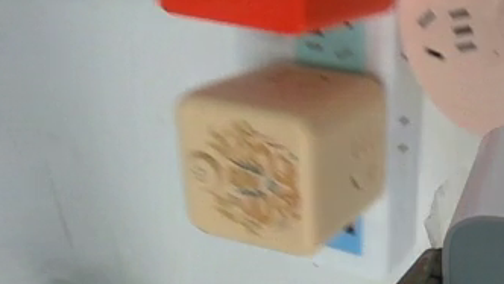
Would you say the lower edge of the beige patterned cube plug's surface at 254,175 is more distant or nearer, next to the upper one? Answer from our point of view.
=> More distant.
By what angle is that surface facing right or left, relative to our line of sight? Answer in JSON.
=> {"direction": "left", "degrees": 39}
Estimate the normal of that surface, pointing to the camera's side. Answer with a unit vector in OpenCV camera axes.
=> (-0.60, 0.30, -0.74)
